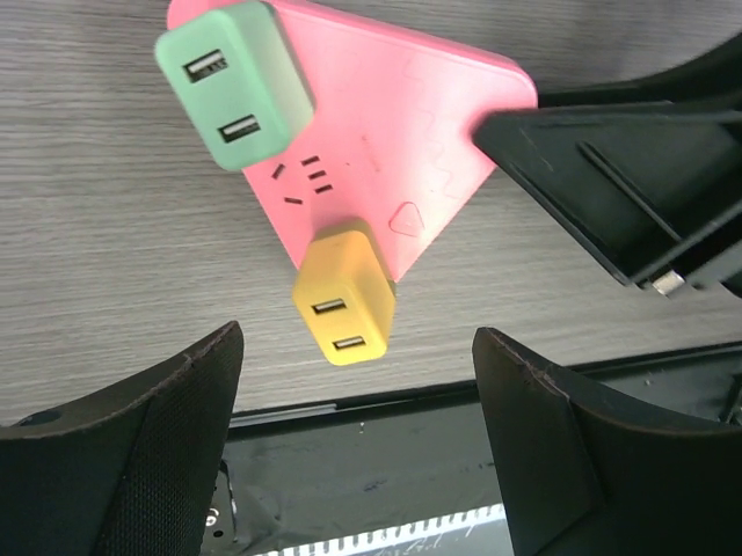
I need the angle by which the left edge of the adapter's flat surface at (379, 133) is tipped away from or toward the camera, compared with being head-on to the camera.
1 deg away from the camera
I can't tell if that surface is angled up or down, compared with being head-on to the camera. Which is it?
down
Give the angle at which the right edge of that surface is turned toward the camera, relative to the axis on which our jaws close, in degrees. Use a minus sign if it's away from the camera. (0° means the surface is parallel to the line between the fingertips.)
3
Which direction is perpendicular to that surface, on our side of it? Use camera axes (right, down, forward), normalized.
[-0.04, 0.53, -0.85]
